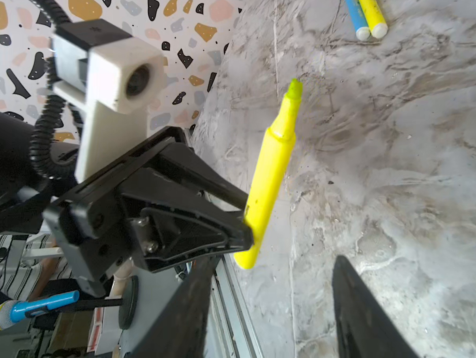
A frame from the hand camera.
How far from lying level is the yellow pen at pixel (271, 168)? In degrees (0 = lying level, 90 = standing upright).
17 degrees.
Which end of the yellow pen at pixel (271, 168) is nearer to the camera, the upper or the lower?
Upper.
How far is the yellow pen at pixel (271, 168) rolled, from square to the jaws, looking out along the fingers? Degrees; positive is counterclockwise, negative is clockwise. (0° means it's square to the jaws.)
-13
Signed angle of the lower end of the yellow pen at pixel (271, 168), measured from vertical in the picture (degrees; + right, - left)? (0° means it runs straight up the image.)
-16
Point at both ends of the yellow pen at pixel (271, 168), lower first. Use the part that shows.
(244, 268) and (296, 79)
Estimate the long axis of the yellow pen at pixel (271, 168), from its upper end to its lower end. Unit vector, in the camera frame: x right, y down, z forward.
x=-0.17, y=0.75, z=0.64
